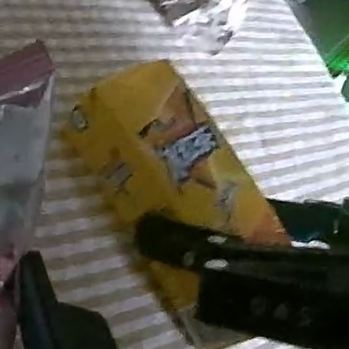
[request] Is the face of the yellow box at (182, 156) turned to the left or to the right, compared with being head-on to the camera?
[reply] to the right
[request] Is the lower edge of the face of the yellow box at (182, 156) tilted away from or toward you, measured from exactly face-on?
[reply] toward me
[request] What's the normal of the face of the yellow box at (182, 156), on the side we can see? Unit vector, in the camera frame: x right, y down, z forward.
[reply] [0.56, -0.44, -0.70]
